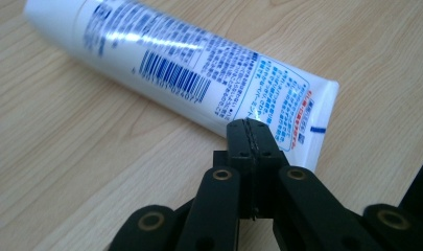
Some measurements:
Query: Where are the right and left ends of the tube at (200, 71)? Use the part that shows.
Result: (336, 126) and (25, 1)
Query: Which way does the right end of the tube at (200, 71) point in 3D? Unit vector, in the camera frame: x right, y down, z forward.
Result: x=0.93, y=0.36, z=0.01
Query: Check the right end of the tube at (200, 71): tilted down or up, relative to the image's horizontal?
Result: Down.
